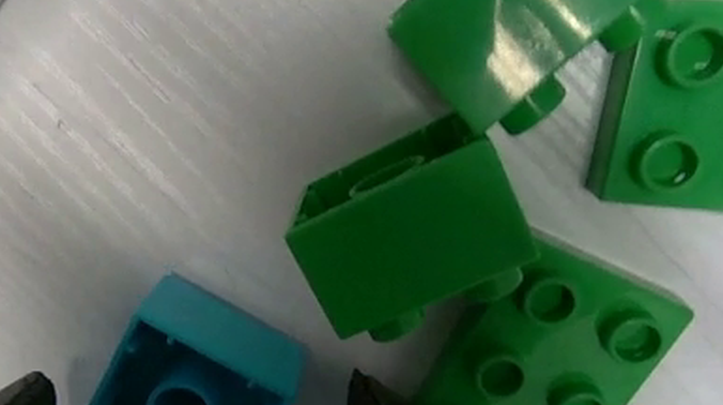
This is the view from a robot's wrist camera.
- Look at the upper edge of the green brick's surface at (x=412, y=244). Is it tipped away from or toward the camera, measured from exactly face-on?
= toward the camera
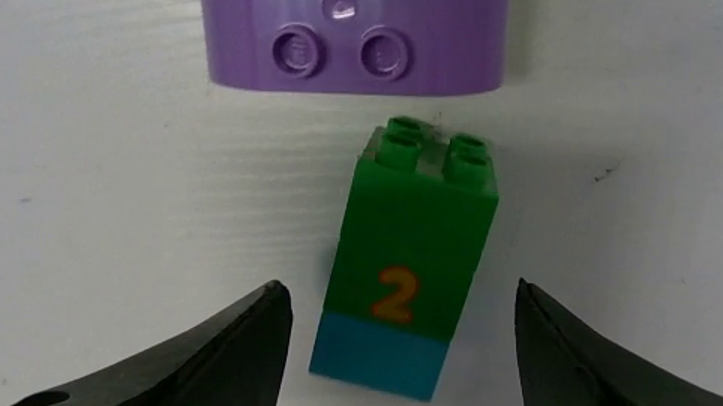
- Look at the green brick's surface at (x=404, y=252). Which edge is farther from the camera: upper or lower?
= the lower edge
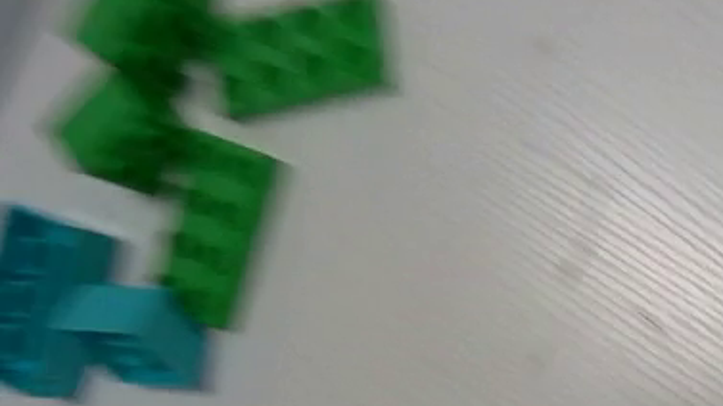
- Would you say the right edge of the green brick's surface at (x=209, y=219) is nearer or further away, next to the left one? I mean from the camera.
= nearer
